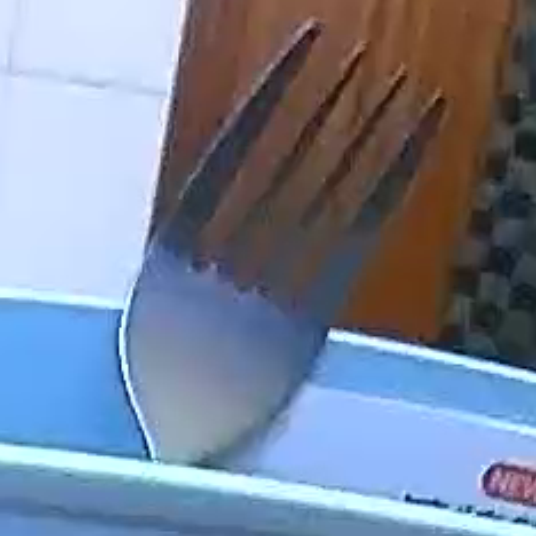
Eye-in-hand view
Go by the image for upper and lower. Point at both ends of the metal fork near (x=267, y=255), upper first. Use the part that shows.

(x=390, y=62) and (x=147, y=453)

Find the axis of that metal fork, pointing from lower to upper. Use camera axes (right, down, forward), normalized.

[0.51, -0.86, 0.00]

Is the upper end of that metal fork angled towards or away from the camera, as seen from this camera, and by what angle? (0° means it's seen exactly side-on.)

1 deg away

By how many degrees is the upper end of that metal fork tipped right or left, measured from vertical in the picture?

32 deg right

